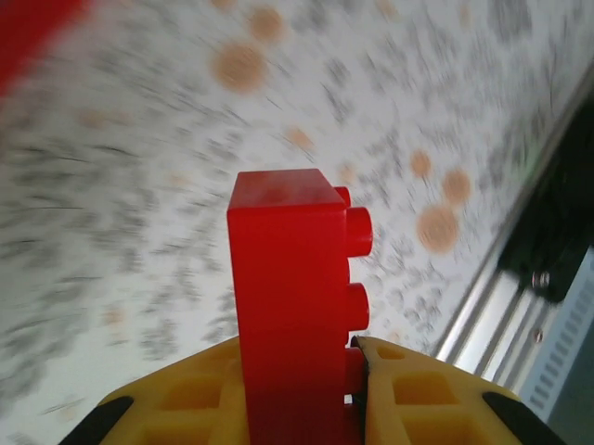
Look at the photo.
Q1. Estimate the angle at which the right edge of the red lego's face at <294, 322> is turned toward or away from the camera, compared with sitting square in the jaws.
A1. 8 degrees away

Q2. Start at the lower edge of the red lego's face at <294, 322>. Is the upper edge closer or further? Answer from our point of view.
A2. closer

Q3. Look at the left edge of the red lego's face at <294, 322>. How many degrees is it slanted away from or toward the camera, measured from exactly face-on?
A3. 8 degrees toward

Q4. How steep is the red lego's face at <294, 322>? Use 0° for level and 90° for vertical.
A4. 20 degrees

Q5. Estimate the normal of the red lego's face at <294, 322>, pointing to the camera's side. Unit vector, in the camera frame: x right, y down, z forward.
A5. (0.12, 0.27, -0.95)

